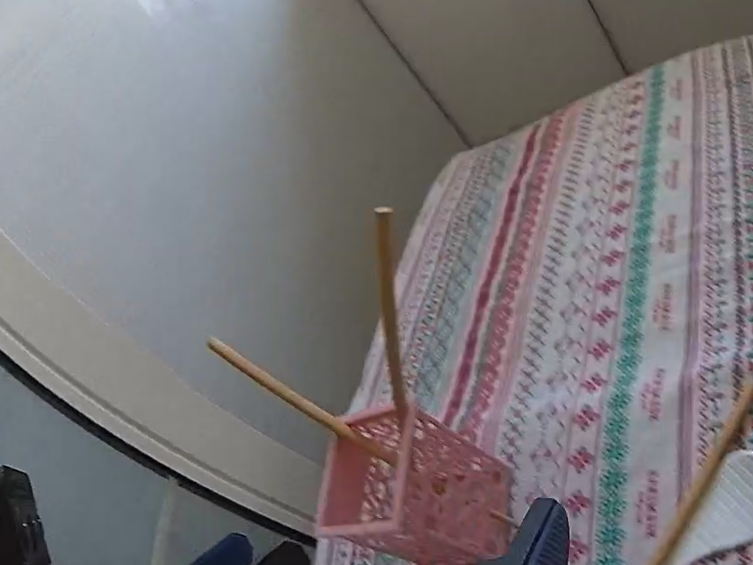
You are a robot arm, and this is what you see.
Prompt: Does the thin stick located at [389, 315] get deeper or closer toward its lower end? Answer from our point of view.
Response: deeper

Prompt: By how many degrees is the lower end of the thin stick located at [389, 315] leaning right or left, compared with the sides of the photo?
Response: right by 6 degrees

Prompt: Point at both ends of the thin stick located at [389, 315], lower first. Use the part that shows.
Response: [403, 423] and [381, 207]

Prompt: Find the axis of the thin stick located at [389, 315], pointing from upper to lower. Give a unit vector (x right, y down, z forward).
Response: [0.10, 0.91, 0.39]

